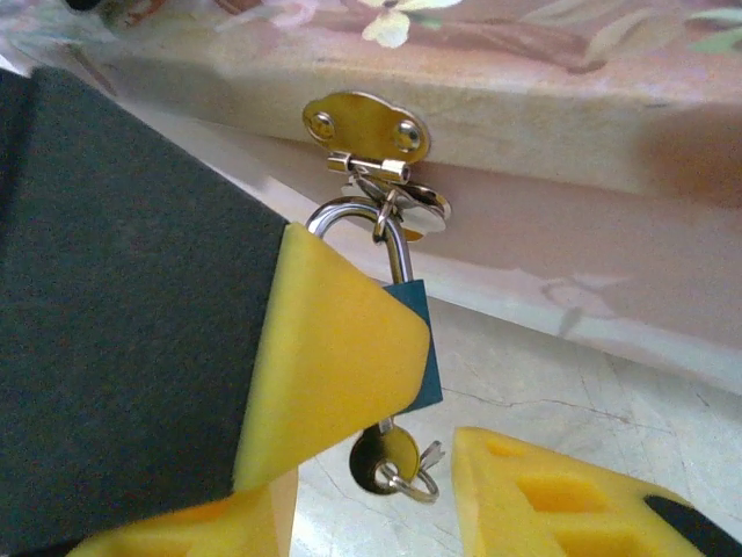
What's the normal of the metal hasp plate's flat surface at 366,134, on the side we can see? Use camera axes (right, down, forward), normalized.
x=-0.44, y=0.80, z=-0.42

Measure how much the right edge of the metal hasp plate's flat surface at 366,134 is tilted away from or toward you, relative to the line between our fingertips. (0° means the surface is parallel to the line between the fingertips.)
Toward by 27 deg.

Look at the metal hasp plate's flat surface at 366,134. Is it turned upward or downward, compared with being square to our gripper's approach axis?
Down.

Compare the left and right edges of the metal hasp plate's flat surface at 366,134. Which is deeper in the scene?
Left.

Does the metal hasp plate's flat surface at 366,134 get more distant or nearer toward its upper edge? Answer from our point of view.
Nearer.

